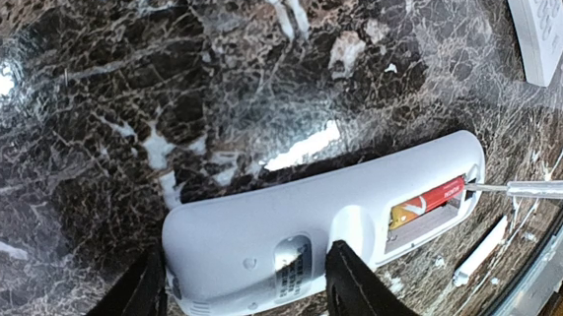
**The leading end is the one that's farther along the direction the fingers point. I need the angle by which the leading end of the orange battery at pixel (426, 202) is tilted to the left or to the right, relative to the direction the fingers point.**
Right by 71°.

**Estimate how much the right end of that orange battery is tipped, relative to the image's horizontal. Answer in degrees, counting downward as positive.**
-26

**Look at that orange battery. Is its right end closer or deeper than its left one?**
Deeper.

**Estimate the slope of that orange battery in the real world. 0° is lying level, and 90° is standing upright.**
1°.

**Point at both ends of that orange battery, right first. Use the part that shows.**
(464, 182) and (386, 221)

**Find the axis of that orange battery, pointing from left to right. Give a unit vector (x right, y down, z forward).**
(0.91, -0.20, 0.37)

